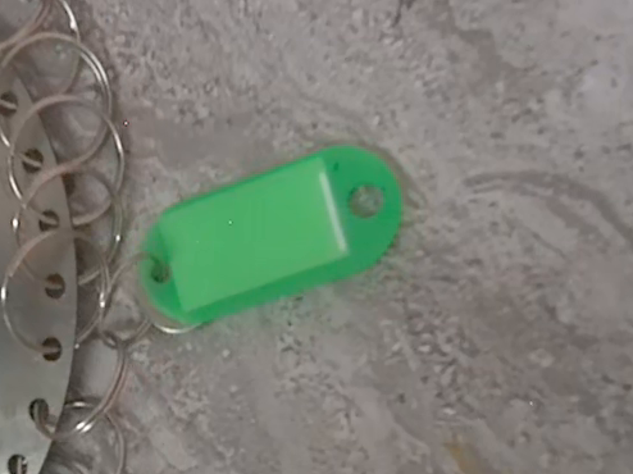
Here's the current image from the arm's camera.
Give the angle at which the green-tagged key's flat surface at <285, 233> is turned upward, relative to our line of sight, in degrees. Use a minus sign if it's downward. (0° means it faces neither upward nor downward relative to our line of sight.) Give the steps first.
Normal (right, down, forward): x=0.02, y=-0.18, z=-0.98
Result: 11

